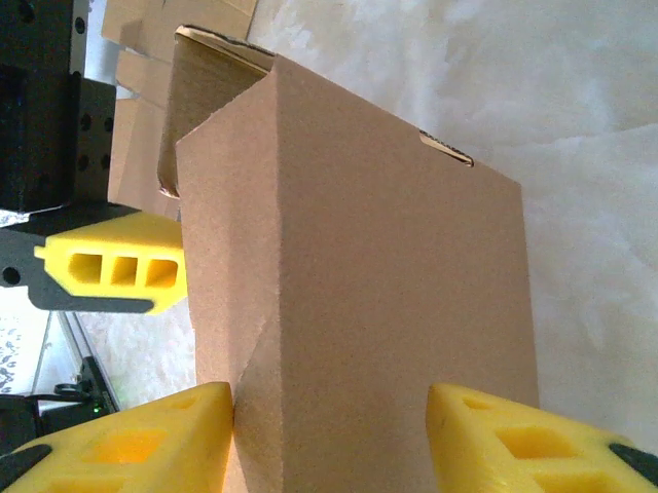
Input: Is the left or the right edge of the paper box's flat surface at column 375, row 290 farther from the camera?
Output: right
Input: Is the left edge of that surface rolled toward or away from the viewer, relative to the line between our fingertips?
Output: toward
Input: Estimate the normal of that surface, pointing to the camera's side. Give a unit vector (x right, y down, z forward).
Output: [0.72, -0.10, -0.69]
